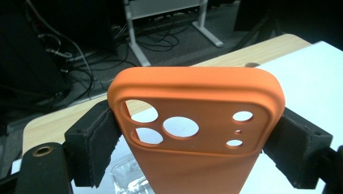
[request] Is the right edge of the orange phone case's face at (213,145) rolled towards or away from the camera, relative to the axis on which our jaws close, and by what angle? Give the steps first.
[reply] Normal (right, down, forward): (-0.13, 0.64, -0.75)
Line between the fingertips: (1.00, 0.01, 0.00)
Result: towards the camera by 8°
